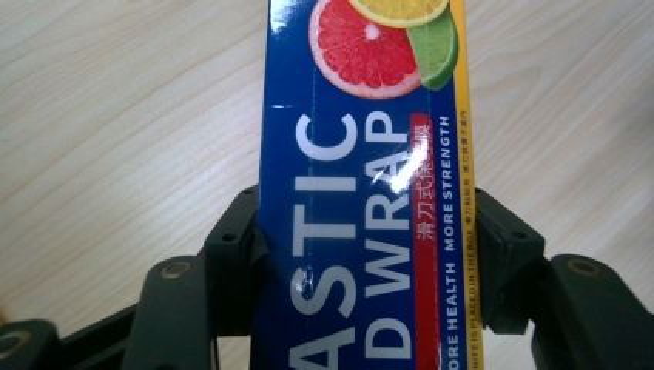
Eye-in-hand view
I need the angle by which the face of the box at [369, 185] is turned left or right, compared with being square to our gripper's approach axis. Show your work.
Normal (right, down, forward): x=-0.01, y=-0.19, z=-0.98
Fingers: x=0.00, y=-0.30, z=0.95
Result: Left by 1°.

